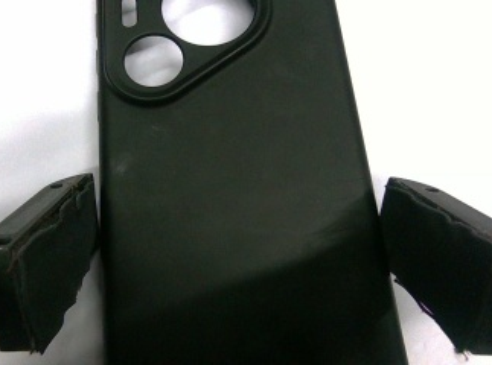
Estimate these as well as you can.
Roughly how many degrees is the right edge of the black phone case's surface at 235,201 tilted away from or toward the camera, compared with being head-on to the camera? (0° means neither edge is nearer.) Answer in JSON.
{"direction": "away", "degrees": 3}
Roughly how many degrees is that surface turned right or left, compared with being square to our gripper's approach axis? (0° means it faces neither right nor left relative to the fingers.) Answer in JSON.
{"direction": "left", "degrees": 2}
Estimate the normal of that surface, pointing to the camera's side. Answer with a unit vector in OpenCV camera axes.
x=0.09, y=-0.16, z=-0.98
